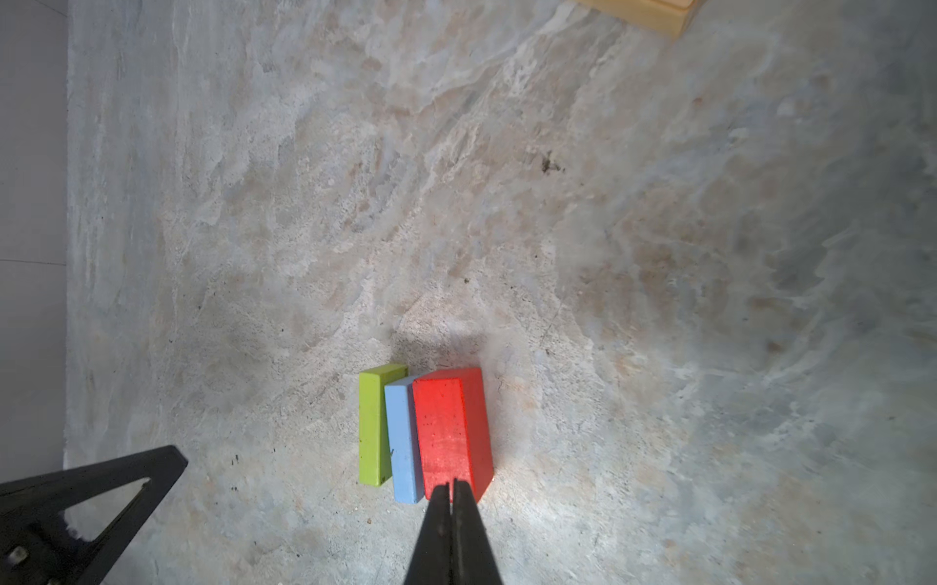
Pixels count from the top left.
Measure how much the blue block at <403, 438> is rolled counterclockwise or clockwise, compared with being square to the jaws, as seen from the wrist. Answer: 8° CCW
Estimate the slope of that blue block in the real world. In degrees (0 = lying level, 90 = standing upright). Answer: 0°
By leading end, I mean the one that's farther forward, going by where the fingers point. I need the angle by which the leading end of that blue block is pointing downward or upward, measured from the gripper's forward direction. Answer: 62° up
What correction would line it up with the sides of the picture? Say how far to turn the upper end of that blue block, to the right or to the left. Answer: turn it 7° right
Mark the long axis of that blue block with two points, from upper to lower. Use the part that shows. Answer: <396, 378> and <410, 504>
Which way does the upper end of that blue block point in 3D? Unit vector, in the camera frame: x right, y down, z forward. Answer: [-0.13, -0.99, 0.09]
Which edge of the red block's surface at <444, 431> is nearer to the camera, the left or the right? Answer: right
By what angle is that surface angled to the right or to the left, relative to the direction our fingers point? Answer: 27° left
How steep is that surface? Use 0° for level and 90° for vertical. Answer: 1°
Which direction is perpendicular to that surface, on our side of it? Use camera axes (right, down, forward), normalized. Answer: [-0.36, -0.03, -0.93]
